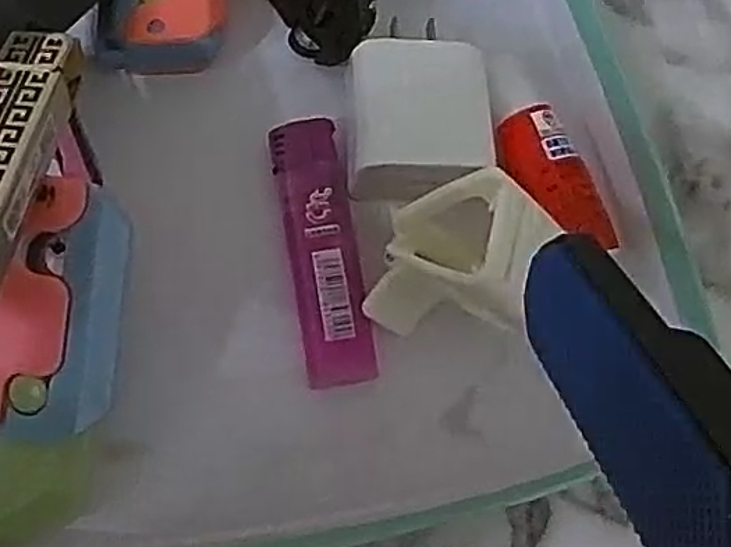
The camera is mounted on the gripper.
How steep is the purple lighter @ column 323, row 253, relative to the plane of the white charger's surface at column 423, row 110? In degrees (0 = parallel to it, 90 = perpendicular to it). 0°
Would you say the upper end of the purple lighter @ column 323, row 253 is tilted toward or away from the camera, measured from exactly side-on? away
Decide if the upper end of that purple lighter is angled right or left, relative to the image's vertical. left
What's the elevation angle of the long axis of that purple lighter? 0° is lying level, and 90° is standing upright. 1°
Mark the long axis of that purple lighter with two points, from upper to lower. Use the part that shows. column 299, row 119 and column 345, row 387
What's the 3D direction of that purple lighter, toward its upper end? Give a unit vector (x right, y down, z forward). (-0.19, -0.95, 0.24)
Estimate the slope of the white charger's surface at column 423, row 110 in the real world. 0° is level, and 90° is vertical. 1°
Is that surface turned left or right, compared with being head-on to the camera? right
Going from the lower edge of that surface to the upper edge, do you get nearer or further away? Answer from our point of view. further away
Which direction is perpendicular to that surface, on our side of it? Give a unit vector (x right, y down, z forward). (0.17, -0.27, -0.95)
